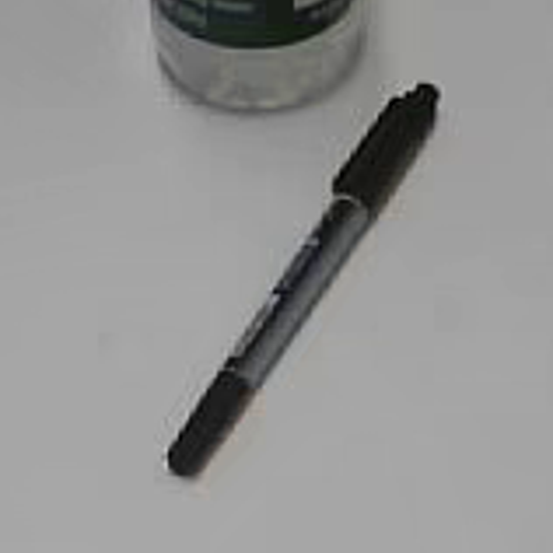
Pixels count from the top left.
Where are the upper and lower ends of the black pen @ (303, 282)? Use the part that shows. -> (431, 85) and (177, 474)
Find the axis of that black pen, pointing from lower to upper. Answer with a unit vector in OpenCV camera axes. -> x=0.46, y=-0.69, z=0.55
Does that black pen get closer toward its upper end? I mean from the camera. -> no
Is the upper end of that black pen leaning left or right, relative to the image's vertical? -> right
